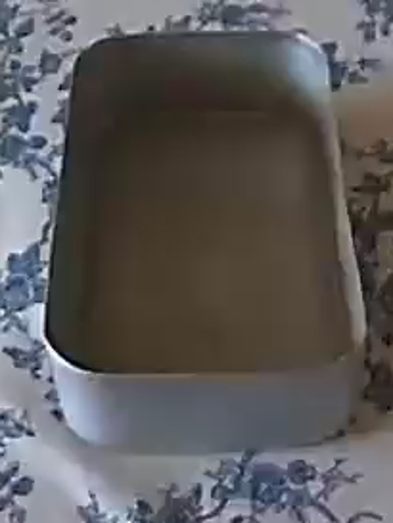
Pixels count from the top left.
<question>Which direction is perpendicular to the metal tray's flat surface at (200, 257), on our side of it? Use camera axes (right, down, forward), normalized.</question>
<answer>[-0.03, -0.66, -0.75]</answer>
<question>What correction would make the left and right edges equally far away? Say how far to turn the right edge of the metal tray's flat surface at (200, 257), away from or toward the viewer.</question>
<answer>turn it 2 degrees away from the viewer</answer>
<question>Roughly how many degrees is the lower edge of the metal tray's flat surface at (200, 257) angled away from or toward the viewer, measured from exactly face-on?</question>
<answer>41 degrees toward the viewer</answer>
